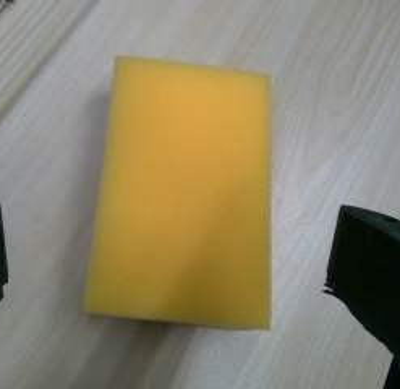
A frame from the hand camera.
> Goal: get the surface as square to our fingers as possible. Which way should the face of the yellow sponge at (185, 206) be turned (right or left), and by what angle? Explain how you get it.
Normal (right, down, forward): x=0.24, y=-0.27, z=-0.93
Fingers: x=-0.17, y=-0.32, z=0.93
Result: Turn it 5 degrees left
